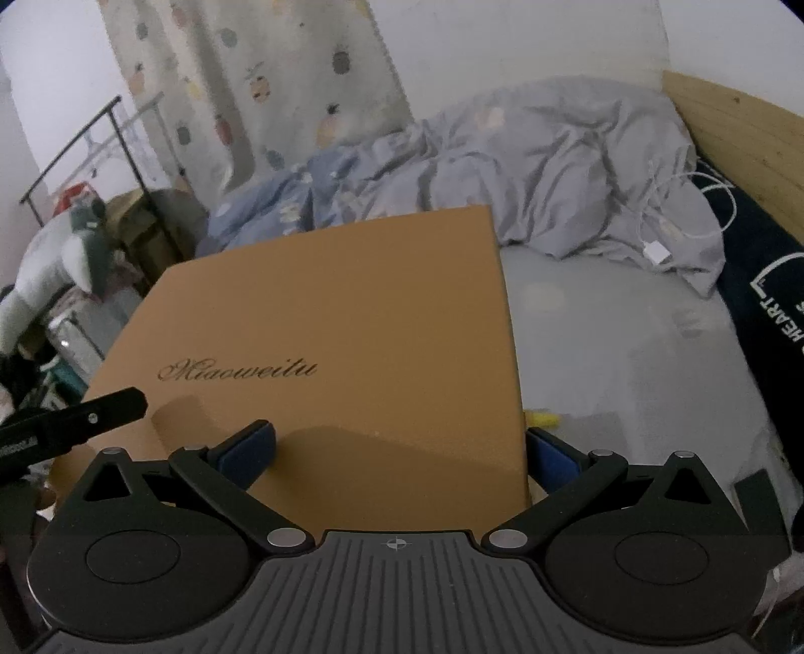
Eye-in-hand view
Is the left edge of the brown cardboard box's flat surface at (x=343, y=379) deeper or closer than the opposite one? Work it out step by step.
Normal (right, down, forward): (-0.19, -0.65, -0.74)
Result: deeper
